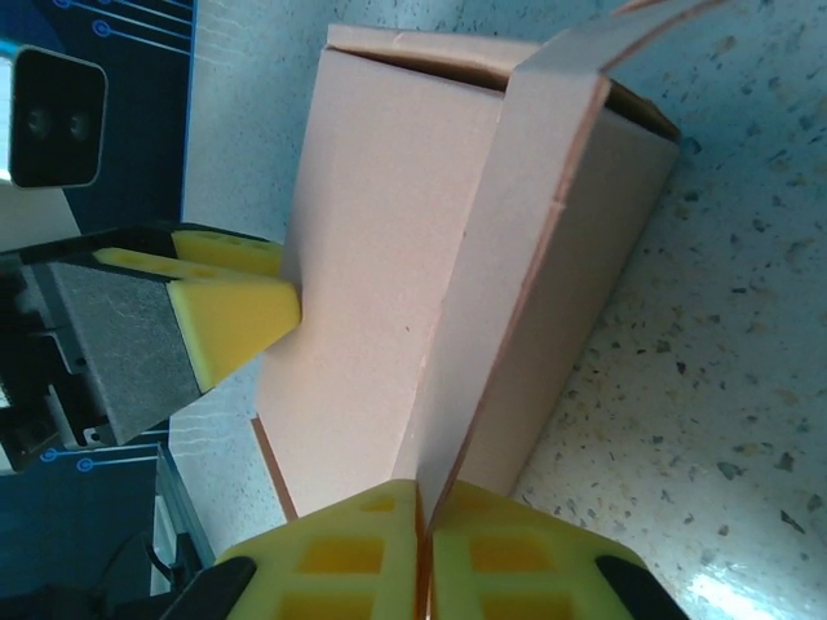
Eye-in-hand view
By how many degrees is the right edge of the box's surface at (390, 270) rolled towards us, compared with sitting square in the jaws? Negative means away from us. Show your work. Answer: Normal (right, down, forward): [-0.84, 0.00, -0.55]
Line between the fingertips: [1.00, -0.01, -0.01]
Result: 56
